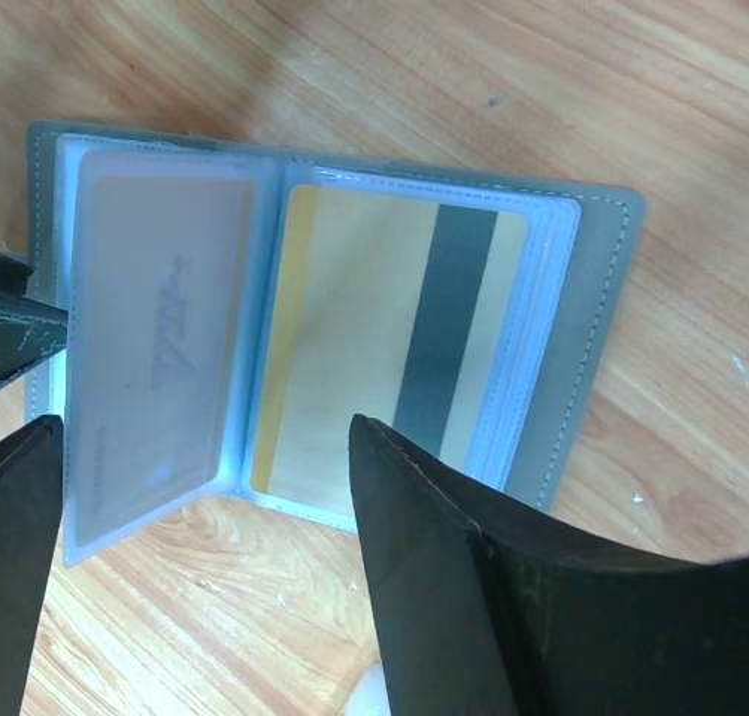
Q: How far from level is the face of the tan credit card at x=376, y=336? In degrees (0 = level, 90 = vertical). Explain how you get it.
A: Normal (right, down, forward): [-0.12, 0.27, -0.96]
Up: [-0.09, 0.28, -0.95]
Result: 2°.
